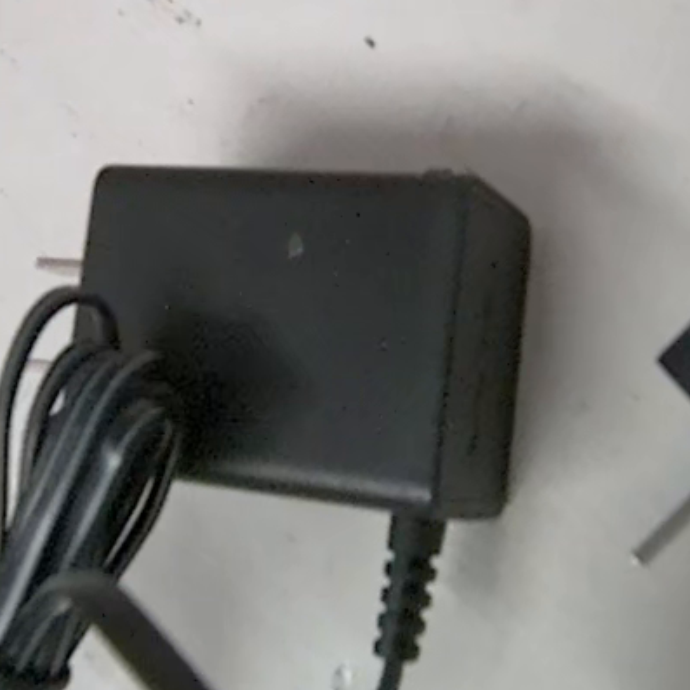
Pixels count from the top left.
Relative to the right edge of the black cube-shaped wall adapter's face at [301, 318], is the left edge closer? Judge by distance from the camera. no
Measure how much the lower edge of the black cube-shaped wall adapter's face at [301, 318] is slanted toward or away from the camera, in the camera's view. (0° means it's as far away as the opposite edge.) toward the camera by 9°
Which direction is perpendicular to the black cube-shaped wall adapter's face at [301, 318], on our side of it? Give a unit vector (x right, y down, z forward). x=-0.39, y=-0.12, z=-0.91
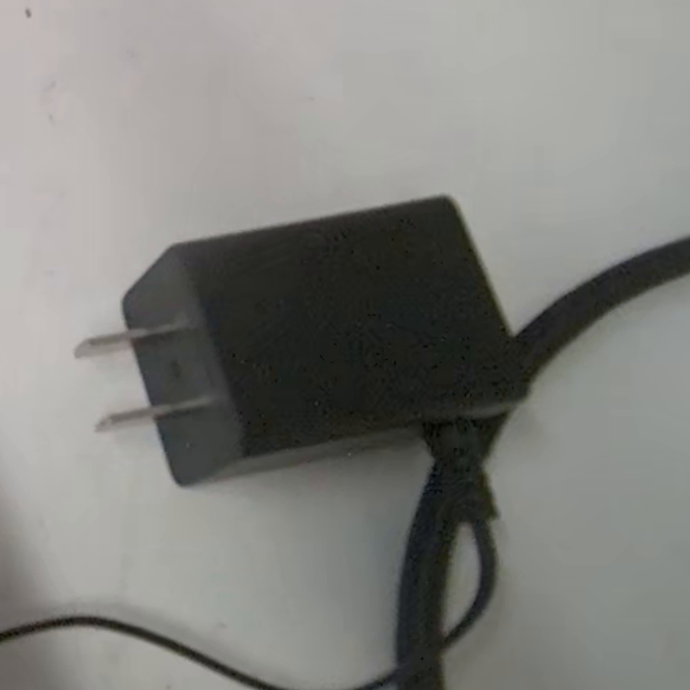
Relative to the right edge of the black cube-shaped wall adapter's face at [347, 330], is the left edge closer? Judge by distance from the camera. yes
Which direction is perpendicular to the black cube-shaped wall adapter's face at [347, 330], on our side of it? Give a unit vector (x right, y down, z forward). x=0.51, y=-0.32, z=-0.80
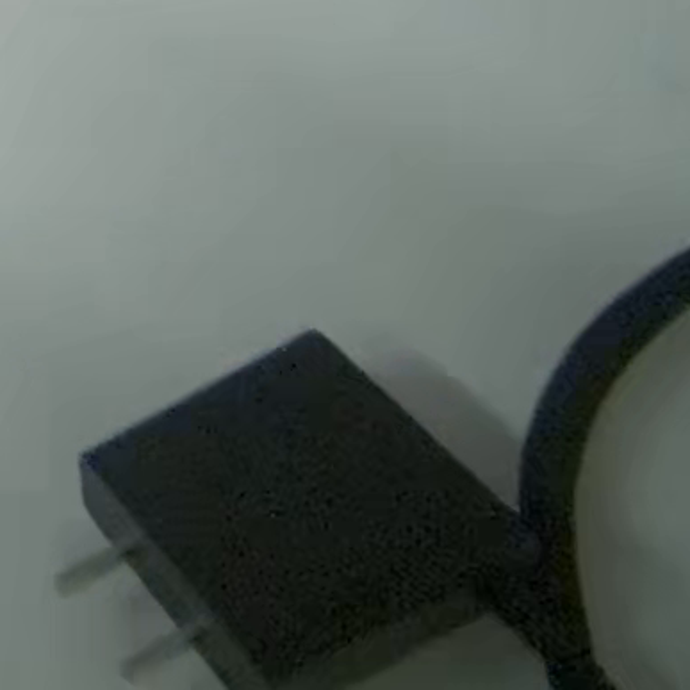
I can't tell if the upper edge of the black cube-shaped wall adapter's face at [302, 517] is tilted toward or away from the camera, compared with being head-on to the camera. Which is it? away from the camera
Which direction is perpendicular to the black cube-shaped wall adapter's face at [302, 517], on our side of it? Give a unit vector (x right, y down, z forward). x=0.12, y=-0.43, z=-0.90
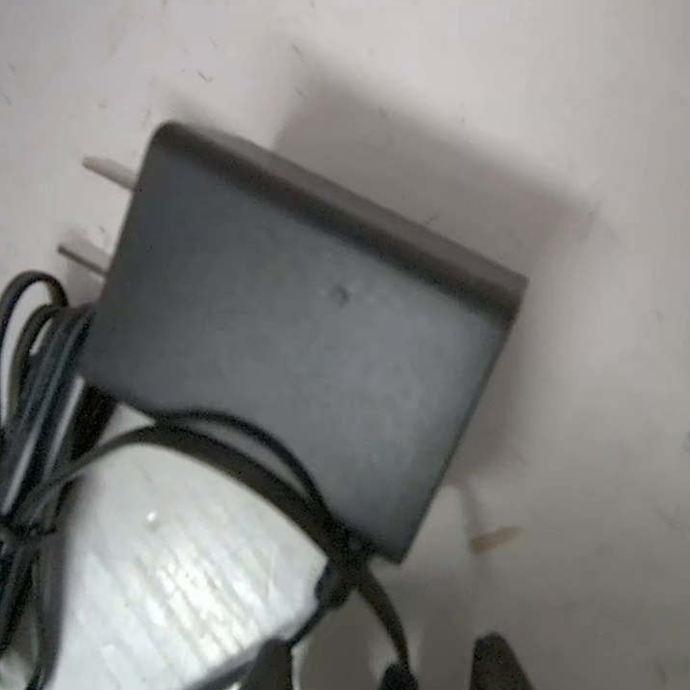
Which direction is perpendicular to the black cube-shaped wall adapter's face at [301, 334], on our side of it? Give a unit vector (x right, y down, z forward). x=-0.22, y=-0.01, z=-0.98
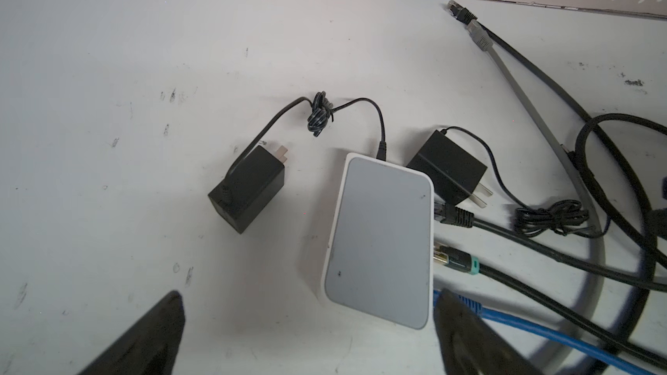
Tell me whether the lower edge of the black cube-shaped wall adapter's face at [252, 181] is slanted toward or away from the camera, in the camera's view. toward the camera
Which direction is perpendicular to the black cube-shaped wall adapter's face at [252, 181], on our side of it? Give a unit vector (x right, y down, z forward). x=0.24, y=-0.40, z=-0.88
